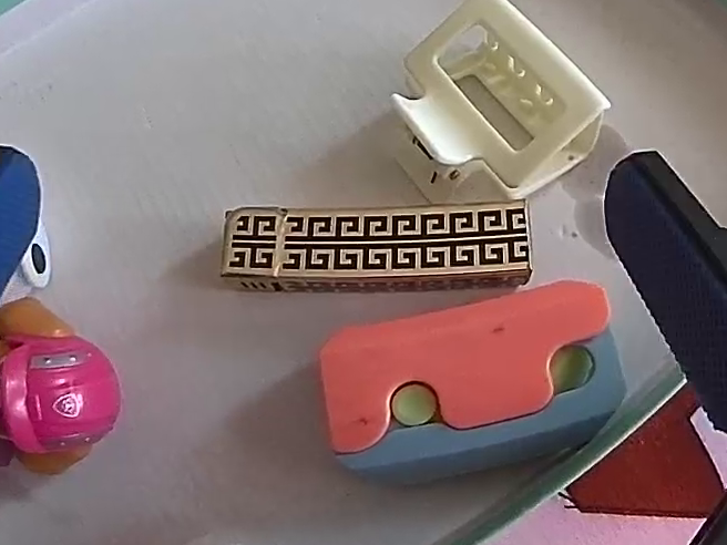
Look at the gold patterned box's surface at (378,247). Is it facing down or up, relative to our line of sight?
up
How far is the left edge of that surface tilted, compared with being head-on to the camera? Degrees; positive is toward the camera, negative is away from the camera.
-6
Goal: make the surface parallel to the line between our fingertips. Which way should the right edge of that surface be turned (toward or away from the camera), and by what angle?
turn it 10° away from the camera
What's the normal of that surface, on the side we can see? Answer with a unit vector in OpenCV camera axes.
x=-0.12, y=-0.22, z=-0.97
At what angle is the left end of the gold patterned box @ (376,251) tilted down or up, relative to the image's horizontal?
1° down
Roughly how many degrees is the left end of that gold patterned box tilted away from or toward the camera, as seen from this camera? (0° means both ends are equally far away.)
6° away from the camera
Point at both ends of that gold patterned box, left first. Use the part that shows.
(221,248) and (530,244)
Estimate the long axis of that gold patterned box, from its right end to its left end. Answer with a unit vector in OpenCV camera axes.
x=-0.99, y=0.00, z=0.12
